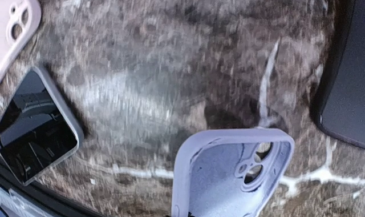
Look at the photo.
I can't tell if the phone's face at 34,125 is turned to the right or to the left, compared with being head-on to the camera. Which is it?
to the left
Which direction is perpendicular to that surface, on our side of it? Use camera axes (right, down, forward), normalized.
[-0.14, 0.34, -0.93]
